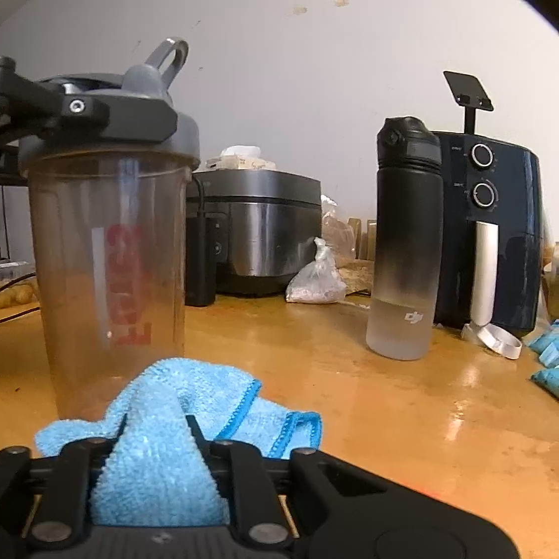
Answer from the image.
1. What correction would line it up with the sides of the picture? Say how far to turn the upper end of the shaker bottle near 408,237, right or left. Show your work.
Ends: upper 403,116; lower 395,358
Result: Turn it 2° left
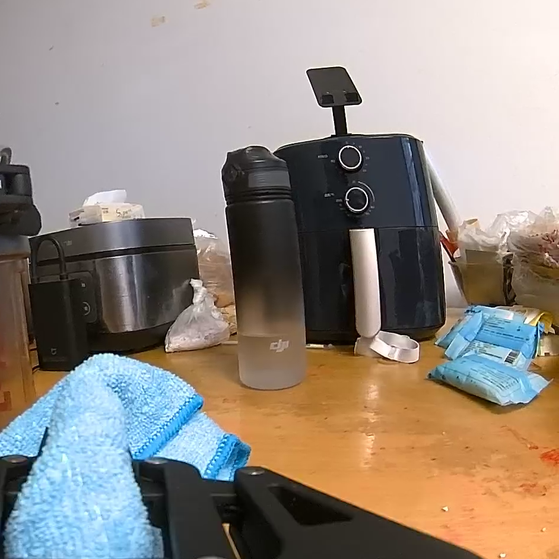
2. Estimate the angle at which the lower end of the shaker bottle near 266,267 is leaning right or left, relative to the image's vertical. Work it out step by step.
Ends: lower 270,389; upper 252,146
Result: 4° right
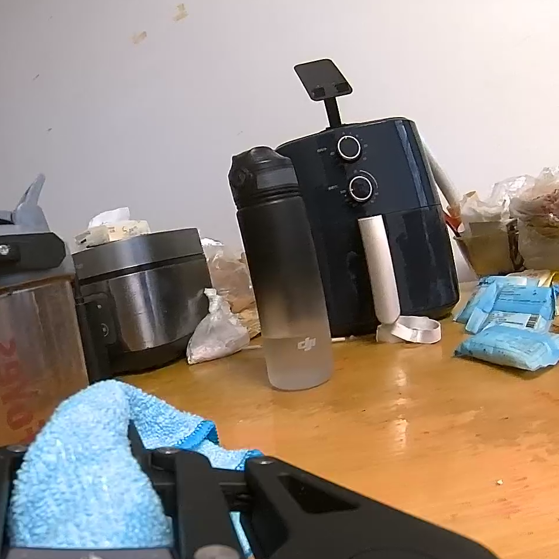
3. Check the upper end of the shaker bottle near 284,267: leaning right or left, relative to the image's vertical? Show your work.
Ends: upper 255,147; lower 302,389
Result: Left
